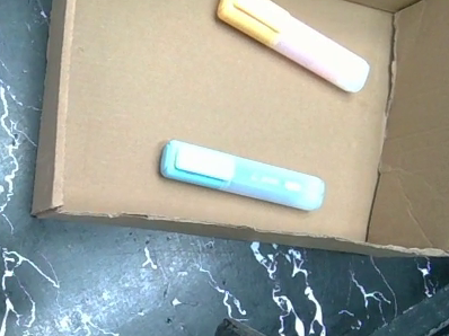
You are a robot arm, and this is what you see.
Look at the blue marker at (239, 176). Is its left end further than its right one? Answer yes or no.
No.

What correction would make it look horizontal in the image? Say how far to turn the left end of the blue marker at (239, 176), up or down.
Turn it 15° down.

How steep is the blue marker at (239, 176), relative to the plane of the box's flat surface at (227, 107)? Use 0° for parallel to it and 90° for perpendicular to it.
2°.

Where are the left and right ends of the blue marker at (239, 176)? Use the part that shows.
(160, 155) and (324, 198)

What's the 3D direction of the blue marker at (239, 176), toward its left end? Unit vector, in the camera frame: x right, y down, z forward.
[-0.83, -0.24, -0.50]

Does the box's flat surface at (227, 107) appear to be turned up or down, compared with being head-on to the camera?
Up.

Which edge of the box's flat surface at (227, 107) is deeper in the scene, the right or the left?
The right edge.

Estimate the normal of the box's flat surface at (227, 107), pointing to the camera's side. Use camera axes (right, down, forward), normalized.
[0.51, -0.14, -0.85]

